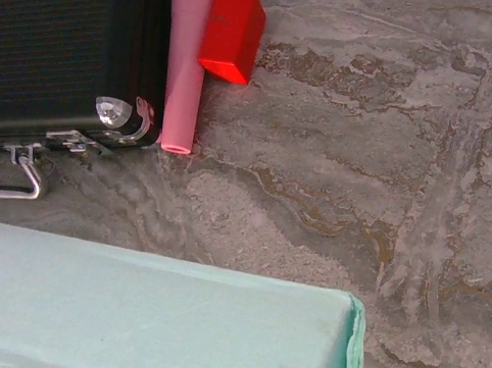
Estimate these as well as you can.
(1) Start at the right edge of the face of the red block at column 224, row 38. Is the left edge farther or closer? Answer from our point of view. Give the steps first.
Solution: Normal (right, down, forward): [-0.33, -0.25, -0.91]
Result: farther
